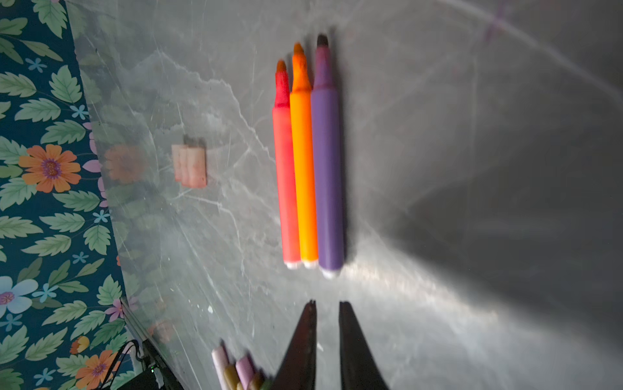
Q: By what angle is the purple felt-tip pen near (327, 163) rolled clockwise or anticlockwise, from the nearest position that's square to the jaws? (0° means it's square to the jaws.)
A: 3° anticlockwise
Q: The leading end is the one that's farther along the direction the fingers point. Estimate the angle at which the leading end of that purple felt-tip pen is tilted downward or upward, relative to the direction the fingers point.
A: 72° up
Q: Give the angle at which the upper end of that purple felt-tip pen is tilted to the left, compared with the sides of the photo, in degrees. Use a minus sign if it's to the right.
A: 3
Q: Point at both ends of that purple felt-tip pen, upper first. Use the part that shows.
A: (321, 34) and (332, 278)
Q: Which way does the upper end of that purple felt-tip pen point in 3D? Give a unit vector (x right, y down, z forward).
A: (-0.06, -0.98, -0.17)
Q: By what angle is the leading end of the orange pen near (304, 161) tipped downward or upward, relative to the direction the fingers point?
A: 71° up
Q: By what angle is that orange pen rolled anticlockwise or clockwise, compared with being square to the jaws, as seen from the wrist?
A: 2° anticlockwise
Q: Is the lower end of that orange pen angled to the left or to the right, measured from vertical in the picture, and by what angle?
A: 3° right
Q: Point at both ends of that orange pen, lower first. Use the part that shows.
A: (309, 268) and (299, 42)
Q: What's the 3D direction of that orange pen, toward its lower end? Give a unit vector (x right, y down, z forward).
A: (0.05, 0.99, 0.16)
